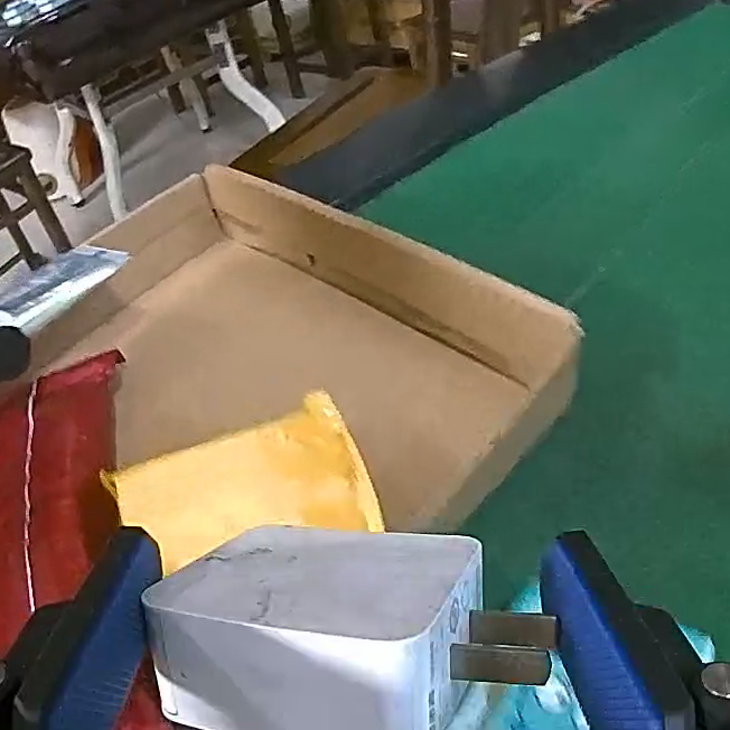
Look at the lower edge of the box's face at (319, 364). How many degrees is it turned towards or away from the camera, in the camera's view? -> towards by 44 degrees
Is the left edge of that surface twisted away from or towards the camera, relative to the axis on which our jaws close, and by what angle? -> away by 11 degrees
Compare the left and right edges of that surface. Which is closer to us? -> right
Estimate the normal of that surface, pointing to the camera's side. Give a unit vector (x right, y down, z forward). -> [-0.18, -0.68, -0.71]
